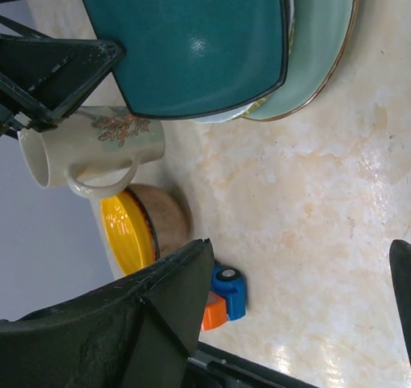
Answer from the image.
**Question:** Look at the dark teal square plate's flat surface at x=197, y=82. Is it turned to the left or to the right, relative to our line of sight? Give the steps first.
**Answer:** Normal (right, down, forward): x=-0.72, y=0.30, z=-0.63
Result: To the left

